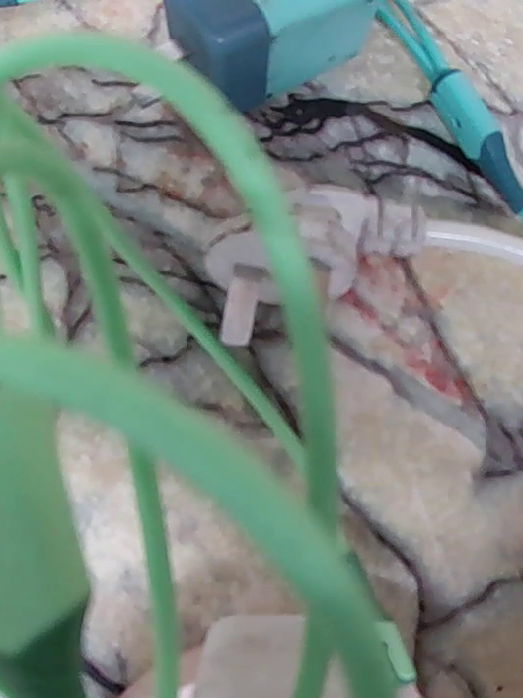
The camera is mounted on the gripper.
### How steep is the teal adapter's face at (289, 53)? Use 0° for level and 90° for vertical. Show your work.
Normal (right, down, forward): (0.55, 0.83, -0.06)
Up: (0.00, -0.12, -0.99)
Result: 88 degrees

